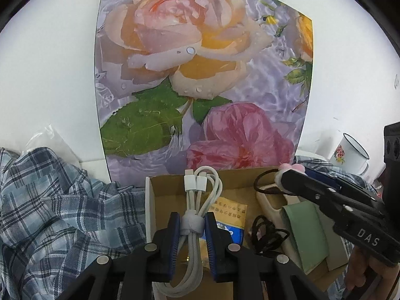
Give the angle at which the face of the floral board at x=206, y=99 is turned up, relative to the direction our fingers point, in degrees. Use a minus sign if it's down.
-18
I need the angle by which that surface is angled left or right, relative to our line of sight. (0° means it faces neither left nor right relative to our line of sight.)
14° right
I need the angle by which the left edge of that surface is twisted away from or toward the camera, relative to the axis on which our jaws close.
9° toward the camera
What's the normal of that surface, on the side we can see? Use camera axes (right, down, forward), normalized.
[0.20, 0.42, -0.89]
